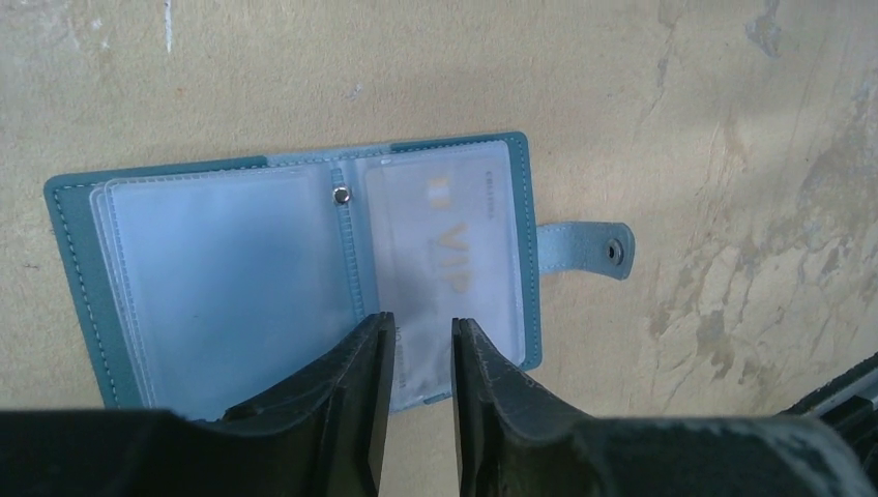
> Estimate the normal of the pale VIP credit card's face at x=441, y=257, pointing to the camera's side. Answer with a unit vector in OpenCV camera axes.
[0.39, 0.11, -0.92]
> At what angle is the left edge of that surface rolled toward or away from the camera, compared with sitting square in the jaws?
23 degrees toward the camera
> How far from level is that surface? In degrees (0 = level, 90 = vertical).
3 degrees
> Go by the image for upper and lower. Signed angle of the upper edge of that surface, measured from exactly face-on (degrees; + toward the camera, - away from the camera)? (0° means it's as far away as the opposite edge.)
8
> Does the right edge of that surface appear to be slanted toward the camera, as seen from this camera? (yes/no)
No
